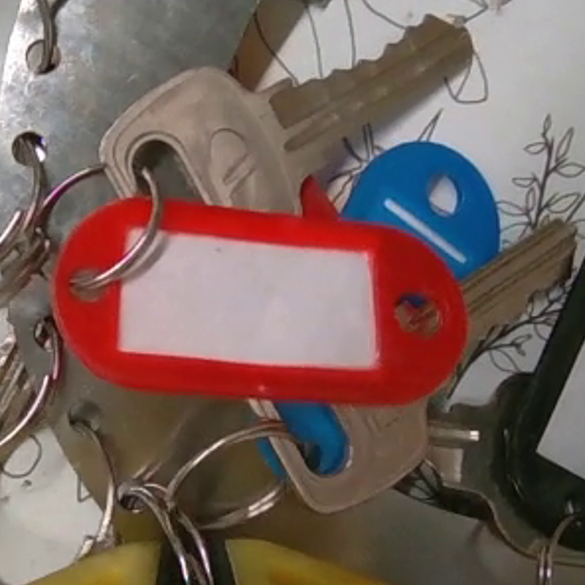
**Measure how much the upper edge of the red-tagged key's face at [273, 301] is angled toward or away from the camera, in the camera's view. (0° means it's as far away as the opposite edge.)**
away from the camera by 7 deg

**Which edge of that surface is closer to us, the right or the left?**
the left edge

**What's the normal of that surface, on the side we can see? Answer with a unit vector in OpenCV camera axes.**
x=0.23, y=-0.14, z=-0.96

